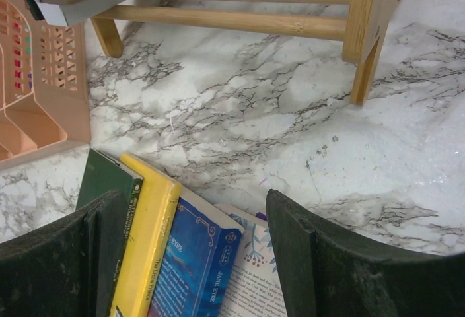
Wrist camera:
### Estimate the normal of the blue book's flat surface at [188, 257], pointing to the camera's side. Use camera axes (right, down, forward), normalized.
(-0.75, -0.17, -0.64)

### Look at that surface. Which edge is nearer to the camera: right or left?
right

